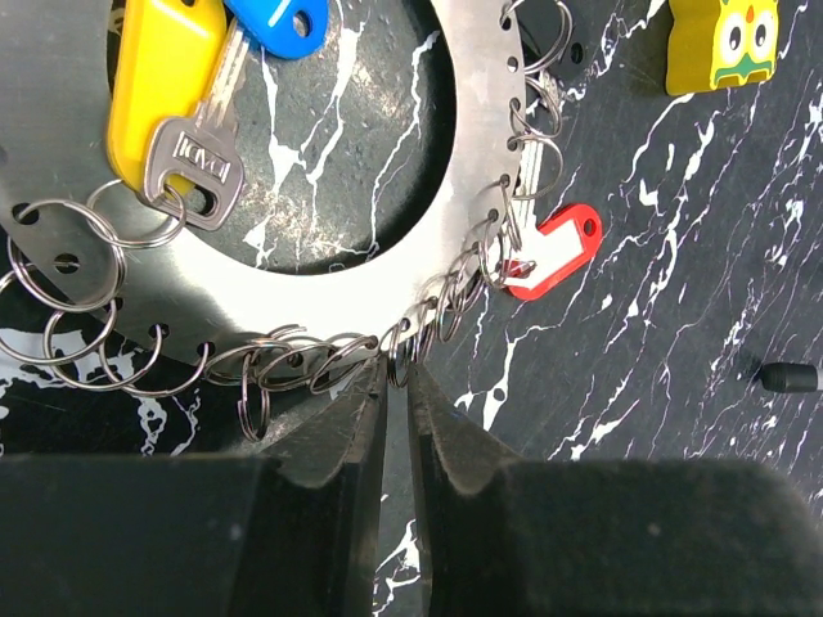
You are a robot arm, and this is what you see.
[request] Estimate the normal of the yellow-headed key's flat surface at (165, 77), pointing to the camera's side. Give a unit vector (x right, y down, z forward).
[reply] [0.70, 0.25, -0.67]
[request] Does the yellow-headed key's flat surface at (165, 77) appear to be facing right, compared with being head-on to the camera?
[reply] yes
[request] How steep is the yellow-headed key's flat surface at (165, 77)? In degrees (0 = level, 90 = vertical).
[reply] 12°
